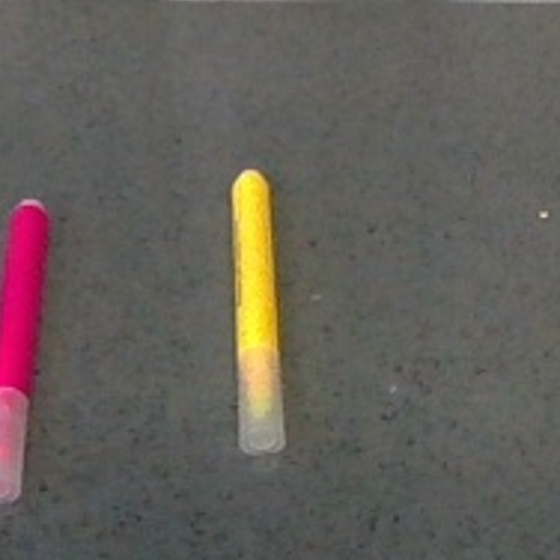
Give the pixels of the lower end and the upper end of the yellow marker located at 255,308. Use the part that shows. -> 261,454 and 250,171
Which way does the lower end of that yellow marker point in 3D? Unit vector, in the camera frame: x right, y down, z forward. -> x=0.05, y=0.74, z=-0.68
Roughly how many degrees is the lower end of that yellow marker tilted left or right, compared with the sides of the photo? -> 2° right
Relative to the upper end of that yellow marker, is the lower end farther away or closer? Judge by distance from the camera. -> closer
